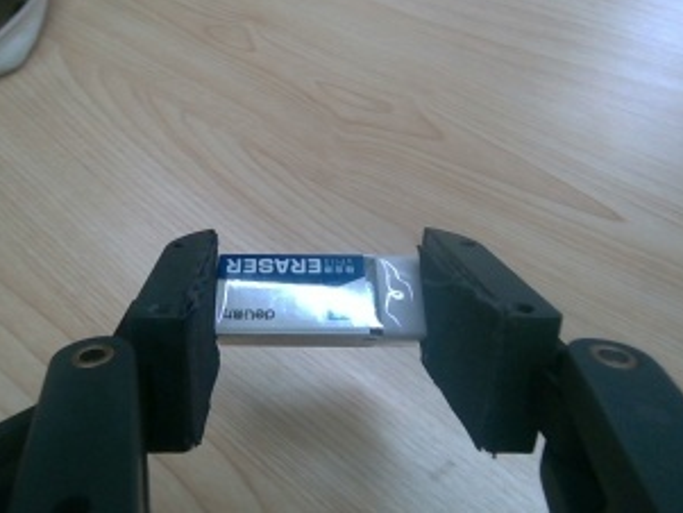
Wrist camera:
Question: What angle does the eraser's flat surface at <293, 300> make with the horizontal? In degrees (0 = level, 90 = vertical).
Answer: 6 degrees.

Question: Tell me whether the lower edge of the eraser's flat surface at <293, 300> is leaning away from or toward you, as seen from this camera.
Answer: Toward.

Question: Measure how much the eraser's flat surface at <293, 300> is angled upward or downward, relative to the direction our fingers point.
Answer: Up by 41 degrees.

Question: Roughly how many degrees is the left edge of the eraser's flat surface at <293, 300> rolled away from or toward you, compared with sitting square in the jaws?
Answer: Away by 2 degrees.

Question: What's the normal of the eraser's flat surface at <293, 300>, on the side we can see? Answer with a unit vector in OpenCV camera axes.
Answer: [0.10, -0.37, -0.92]

